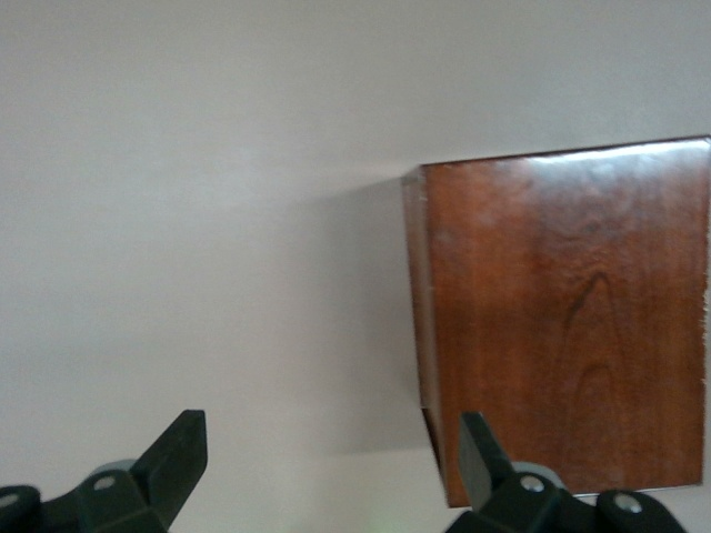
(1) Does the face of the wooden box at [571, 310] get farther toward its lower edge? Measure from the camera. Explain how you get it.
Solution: Normal (right, down, forward): x=-0.02, y=0.15, z=-0.99
Result: yes
